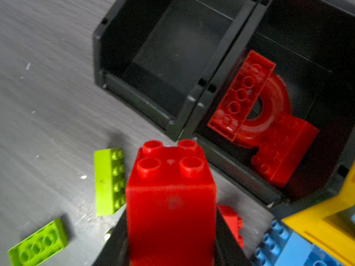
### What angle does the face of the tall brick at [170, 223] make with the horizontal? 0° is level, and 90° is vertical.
21°

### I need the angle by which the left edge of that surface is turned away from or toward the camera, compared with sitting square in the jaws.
toward by 3°

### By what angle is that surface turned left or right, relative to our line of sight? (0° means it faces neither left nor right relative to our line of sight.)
right by 3°

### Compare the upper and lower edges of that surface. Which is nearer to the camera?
upper

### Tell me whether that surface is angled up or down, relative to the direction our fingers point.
up

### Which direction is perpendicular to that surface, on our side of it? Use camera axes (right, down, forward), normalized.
(0.08, 0.28, -0.96)

